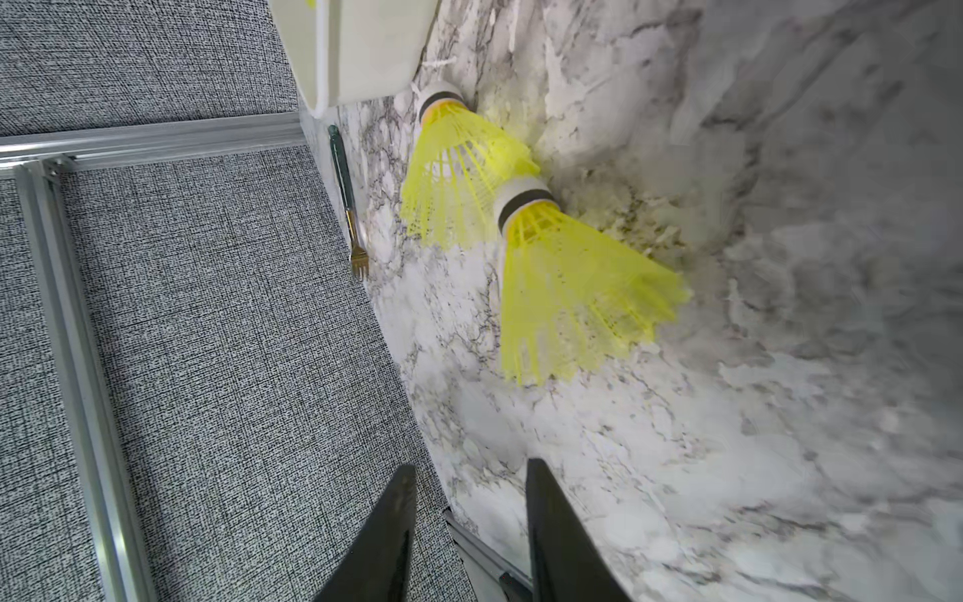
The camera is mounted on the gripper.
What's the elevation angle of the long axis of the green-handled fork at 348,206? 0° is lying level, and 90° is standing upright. 2°
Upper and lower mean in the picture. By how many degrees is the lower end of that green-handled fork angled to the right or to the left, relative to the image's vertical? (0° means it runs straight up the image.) right by 11°
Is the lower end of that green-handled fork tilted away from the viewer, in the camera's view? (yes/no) yes
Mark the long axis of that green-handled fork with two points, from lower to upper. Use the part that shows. 362,279 and 333,124
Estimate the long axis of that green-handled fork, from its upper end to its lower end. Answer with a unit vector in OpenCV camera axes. x=0.01, y=0.86, z=0.51
